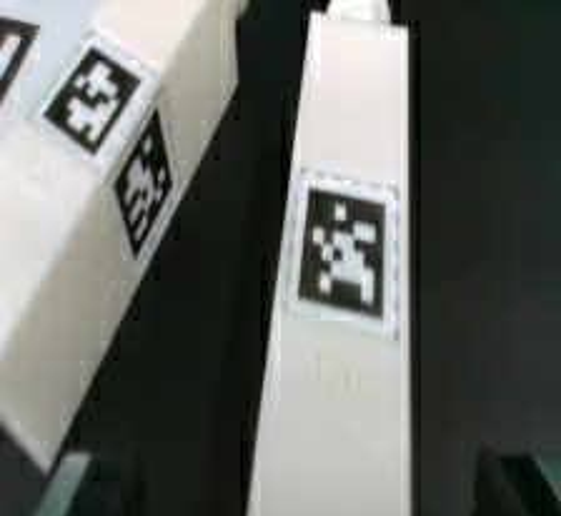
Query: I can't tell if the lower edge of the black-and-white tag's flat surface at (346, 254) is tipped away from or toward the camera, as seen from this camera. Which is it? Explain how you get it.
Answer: Normal (right, down, forward): [-0.02, -0.62, -0.79]
Result: Toward the camera
